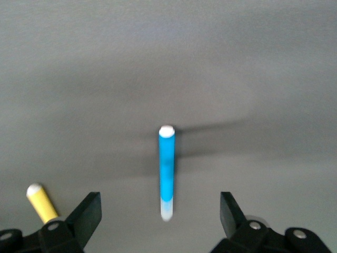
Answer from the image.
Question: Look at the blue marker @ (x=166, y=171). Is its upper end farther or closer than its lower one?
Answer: closer

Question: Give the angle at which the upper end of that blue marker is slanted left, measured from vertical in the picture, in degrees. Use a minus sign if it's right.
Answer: 0

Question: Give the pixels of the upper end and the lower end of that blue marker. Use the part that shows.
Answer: (x=167, y=125) and (x=166, y=221)

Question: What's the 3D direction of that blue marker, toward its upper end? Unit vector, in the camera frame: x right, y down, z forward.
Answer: [0.01, -0.86, -0.51]

